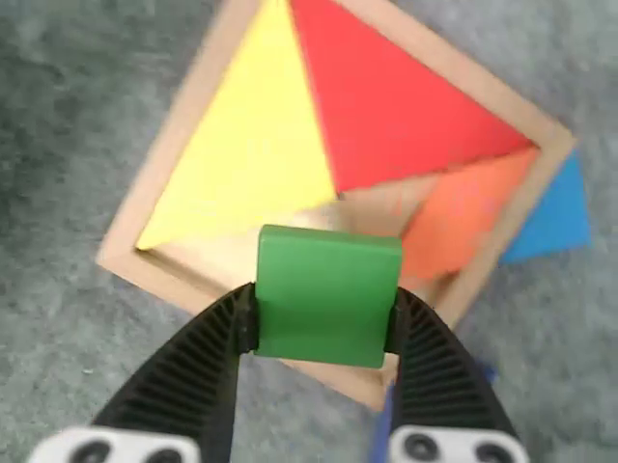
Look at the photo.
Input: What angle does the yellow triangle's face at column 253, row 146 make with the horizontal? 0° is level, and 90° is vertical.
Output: 3°
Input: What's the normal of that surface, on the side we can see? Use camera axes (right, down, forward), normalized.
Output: (0.05, 0.20, -0.98)
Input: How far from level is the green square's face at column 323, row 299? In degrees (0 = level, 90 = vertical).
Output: 8°
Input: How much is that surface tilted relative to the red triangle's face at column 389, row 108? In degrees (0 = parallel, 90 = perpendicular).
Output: 7°
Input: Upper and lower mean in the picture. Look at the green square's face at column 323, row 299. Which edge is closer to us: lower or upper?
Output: the upper edge
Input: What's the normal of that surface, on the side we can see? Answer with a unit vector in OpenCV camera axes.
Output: (-0.02, 0.28, -0.96)
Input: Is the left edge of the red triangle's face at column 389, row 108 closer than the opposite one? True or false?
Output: true
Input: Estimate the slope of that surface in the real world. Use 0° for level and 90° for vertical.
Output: 1°
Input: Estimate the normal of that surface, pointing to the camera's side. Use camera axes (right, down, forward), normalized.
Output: (0.07, 0.20, -0.98)
